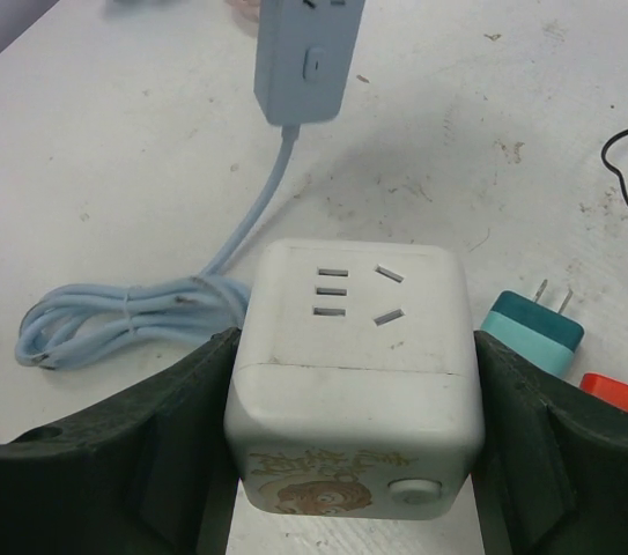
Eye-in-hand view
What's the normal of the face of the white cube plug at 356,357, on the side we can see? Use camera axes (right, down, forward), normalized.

(0.00, -0.64, -0.77)

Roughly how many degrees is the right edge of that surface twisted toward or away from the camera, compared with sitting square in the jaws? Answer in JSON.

{"direction": "away", "degrees": 4}

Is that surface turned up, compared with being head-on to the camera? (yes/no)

yes

